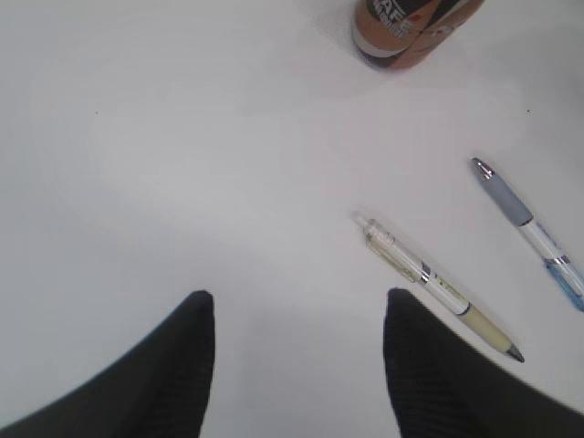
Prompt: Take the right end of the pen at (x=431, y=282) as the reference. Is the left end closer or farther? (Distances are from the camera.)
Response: closer

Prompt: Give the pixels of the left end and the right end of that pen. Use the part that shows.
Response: (x=352, y=216) and (x=524, y=361)

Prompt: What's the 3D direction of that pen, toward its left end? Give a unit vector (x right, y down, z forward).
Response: (-0.77, -0.64, -0.10)

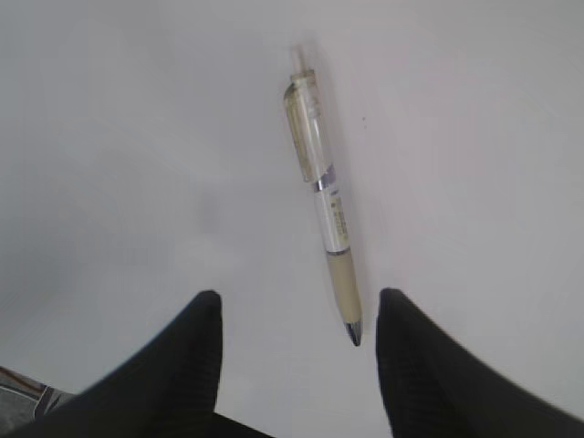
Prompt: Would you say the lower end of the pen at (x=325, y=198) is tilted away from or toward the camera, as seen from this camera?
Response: away

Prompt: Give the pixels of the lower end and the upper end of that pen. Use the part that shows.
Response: (x=360, y=344) and (x=290, y=52)

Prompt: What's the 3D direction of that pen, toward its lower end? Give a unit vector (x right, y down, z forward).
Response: (0.24, 0.92, 0.31)

